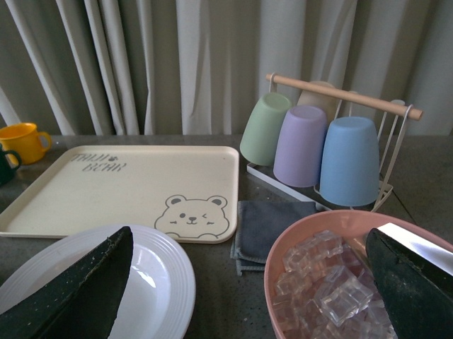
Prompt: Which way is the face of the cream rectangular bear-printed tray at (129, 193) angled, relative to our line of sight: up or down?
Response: up

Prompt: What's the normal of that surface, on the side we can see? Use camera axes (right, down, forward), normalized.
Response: (-0.03, -0.84, -0.55)

